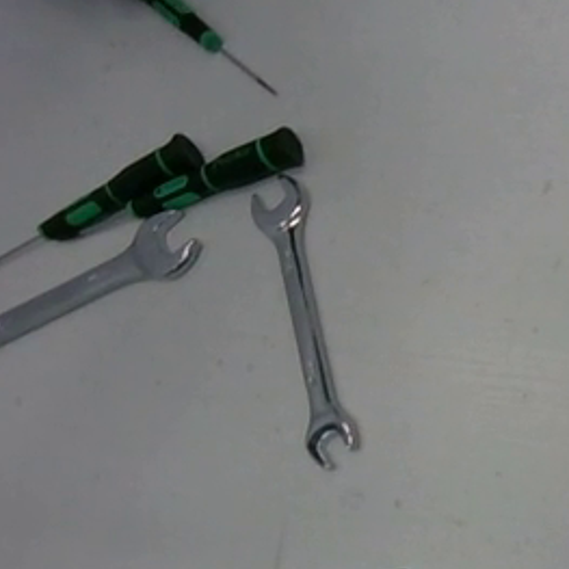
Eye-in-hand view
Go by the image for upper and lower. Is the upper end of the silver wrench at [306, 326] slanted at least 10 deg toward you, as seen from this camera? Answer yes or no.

no

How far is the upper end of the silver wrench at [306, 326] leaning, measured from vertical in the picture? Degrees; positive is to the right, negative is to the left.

-12

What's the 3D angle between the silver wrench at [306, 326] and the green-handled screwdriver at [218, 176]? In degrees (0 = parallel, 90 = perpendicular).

85 deg

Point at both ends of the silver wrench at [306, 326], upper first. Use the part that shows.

[273, 176] and [338, 467]

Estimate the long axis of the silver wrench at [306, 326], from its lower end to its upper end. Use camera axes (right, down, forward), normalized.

x=-0.15, y=-0.87, z=0.46

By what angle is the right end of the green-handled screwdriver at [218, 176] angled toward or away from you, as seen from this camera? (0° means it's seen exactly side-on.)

34 deg toward

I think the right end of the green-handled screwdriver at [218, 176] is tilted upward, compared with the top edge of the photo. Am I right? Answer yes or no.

yes

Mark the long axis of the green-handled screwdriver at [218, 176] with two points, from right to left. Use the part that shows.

[301, 143] and [131, 211]

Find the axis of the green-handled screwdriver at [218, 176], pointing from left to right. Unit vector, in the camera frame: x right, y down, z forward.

x=0.77, y=-0.32, z=-0.55

